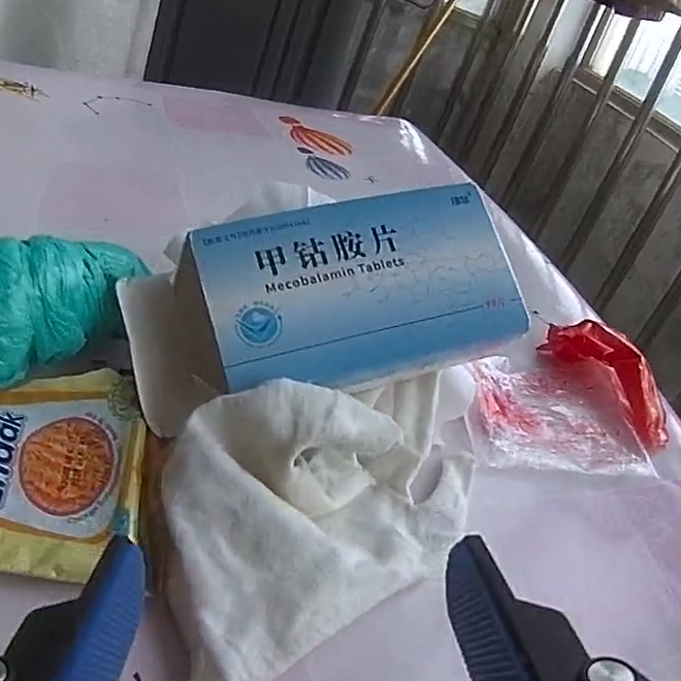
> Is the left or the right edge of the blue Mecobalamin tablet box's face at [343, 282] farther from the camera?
Right.
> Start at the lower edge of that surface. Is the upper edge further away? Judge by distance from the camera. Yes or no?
Yes.
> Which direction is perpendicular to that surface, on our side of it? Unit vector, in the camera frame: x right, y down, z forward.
[0.23, -0.25, -0.94]
